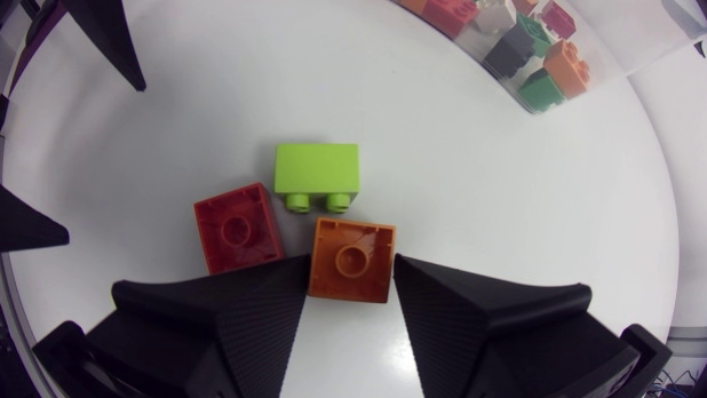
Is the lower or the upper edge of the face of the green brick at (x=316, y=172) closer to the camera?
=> the lower edge
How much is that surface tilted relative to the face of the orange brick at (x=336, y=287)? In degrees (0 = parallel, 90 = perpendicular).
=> 7°
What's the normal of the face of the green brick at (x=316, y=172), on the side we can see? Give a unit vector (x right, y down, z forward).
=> (0.11, -0.17, -0.98)
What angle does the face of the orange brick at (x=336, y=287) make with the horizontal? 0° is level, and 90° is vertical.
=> 7°
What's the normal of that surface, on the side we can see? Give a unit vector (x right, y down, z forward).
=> (0.03, -0.25, -0.97)
